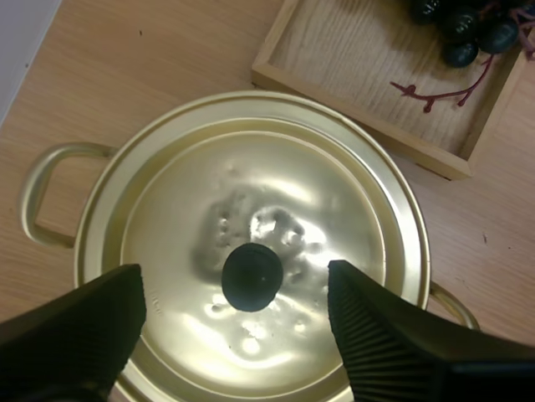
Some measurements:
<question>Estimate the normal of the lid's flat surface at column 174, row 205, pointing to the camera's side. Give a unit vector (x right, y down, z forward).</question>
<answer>x=-0.01, y=0.00, z=-1.00</answer>
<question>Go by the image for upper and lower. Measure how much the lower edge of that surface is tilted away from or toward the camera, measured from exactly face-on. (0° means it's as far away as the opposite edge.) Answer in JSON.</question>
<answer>{"direction": "away", "degrees": 1}</answer>
